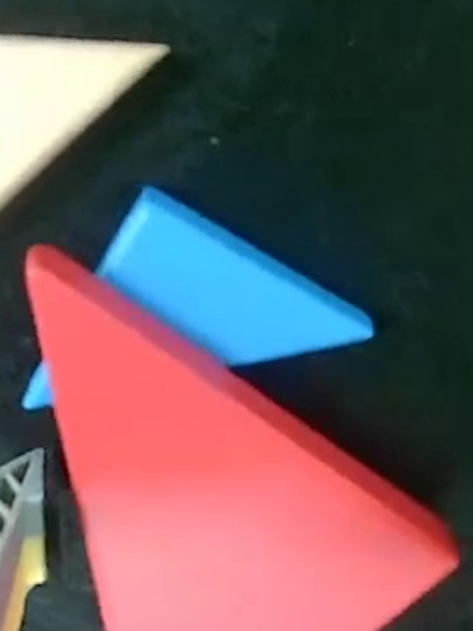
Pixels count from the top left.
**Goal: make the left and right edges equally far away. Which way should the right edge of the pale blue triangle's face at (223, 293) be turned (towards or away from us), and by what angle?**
turn it away from us by 1°

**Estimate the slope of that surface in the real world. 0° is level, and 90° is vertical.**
7°

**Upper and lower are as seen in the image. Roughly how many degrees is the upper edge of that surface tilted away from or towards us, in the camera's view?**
towards us by 21°

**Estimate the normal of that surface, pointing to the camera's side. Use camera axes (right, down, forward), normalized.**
[0.00, 0.39, -0.92]

